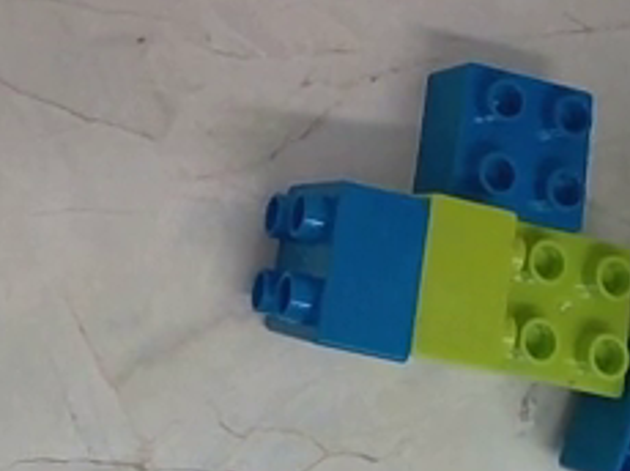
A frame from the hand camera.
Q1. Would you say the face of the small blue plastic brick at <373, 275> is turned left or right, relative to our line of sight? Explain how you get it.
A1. Normal (right, down, forward): [0.36, 0.01, -0.93]
Result: Right

